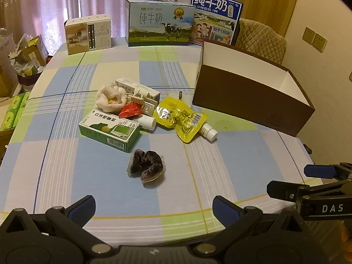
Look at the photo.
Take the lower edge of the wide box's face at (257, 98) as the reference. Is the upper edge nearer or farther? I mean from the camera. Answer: nearer
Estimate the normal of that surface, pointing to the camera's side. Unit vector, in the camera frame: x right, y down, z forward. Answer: x=-0.17, y=0.71, z=-0.68
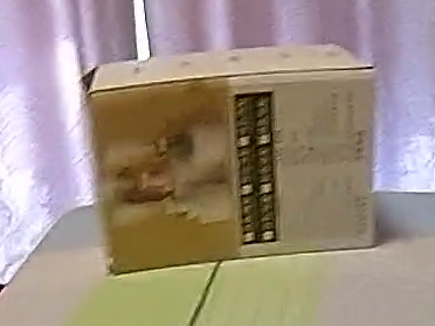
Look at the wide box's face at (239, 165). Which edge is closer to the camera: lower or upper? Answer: the upper edge
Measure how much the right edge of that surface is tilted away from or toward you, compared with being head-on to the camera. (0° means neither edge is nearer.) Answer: away from me by 7°
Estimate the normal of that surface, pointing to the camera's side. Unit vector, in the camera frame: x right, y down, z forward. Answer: x=0.09, y=0.23, z=-0.97
